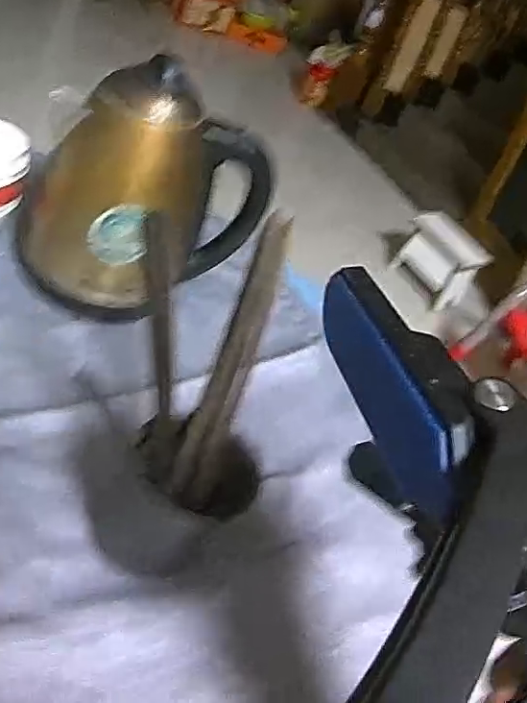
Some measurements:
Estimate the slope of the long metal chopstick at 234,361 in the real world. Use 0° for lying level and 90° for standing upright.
56°
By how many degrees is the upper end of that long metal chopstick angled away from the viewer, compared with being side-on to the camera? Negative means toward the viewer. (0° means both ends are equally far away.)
-8
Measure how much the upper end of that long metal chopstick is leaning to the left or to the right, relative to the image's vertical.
19° right
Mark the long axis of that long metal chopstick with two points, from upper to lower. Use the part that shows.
281,214 and 178,503
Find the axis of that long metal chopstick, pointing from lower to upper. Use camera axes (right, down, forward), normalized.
(0.30, -0.95, -0.11)
